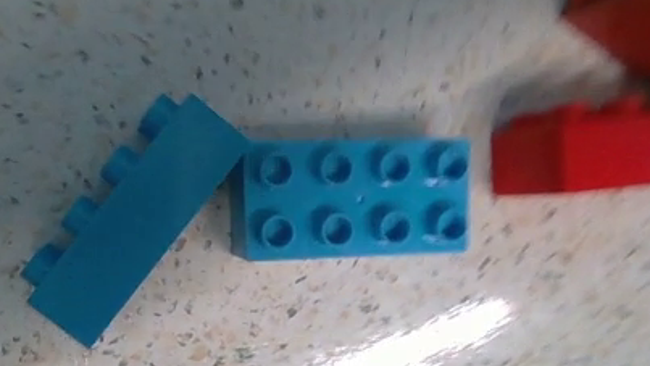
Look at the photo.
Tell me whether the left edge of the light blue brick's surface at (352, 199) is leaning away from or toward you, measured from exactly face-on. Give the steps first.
Normal (right, down, forward): (0.33, -0.03, -0.94)
Result: toward me
